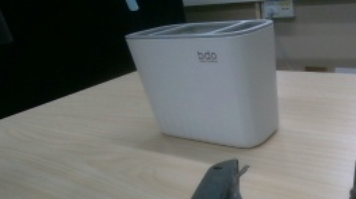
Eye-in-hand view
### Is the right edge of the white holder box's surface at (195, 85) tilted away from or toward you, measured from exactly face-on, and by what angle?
41° toward me

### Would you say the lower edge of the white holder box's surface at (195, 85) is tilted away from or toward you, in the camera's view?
away from me

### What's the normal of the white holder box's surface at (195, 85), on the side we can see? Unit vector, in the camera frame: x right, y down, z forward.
[-0.65, 0.41, -0.64]

